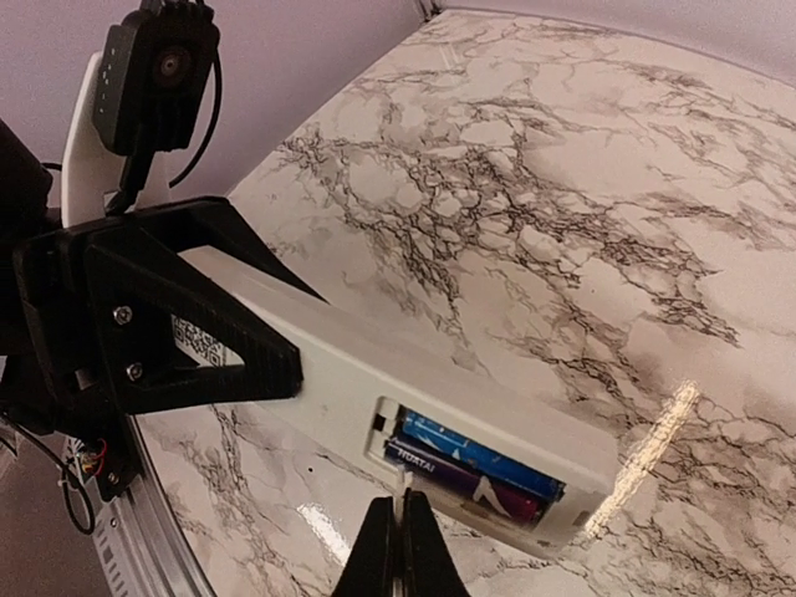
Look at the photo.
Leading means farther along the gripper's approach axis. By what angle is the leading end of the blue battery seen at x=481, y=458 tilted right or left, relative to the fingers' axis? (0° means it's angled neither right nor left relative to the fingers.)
62° left
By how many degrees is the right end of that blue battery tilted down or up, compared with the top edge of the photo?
26° down
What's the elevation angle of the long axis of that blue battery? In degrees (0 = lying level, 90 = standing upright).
16°
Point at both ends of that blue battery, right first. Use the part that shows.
x=562, y=495 and x=402, y=418
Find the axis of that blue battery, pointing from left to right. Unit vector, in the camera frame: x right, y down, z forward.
x=0.87, y=0.40, z=-0.29
